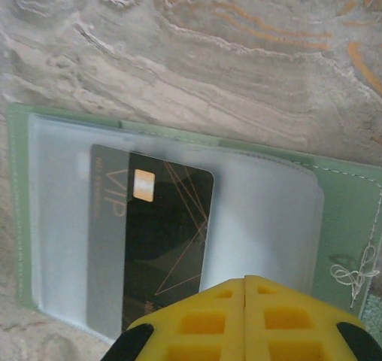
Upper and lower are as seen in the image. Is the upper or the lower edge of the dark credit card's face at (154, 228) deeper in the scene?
The lower edge.
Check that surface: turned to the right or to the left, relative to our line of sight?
To the left.
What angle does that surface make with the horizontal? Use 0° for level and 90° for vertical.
3°.
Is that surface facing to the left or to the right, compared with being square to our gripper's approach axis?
To the left.
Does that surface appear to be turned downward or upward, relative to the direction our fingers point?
Upward.
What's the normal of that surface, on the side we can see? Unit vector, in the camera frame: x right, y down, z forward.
x=-0.52, y=0.13, z=-0.84
